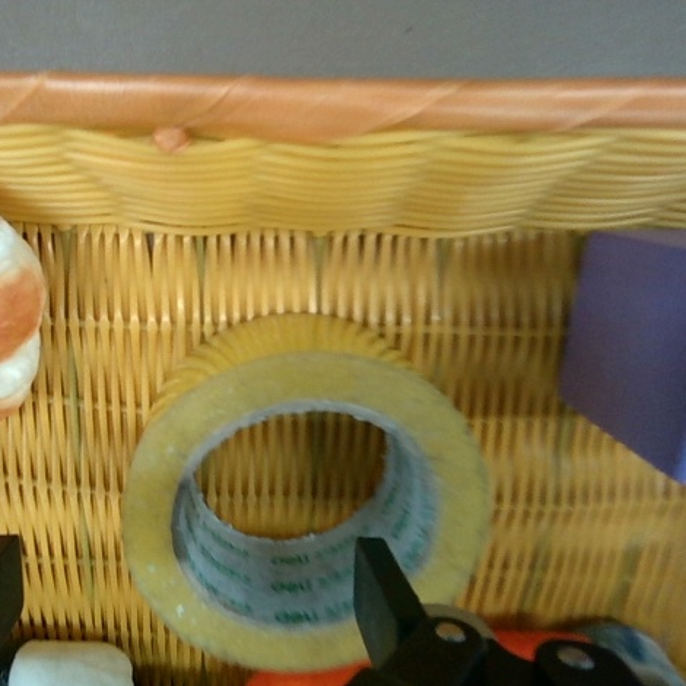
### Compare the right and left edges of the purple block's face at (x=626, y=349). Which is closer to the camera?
The right edge.

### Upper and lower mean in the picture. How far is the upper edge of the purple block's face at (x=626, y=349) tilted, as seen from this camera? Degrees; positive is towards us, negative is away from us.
-2

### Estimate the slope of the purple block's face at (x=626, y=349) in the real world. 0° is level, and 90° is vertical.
88°.

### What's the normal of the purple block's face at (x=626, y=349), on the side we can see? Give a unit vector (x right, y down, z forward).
x=-0.98, y=-0.02, z=-0.21

